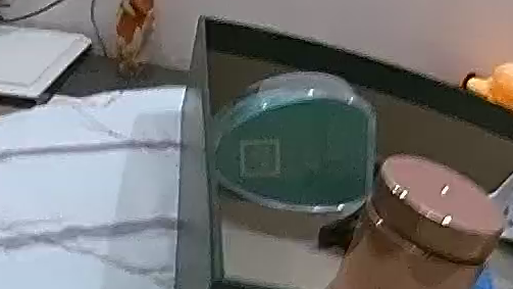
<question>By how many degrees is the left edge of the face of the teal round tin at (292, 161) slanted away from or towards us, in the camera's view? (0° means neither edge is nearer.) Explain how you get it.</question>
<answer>Normal (right, down, forward): [0.09, 0.30, -0.95]
Result: 8° towards</answer>
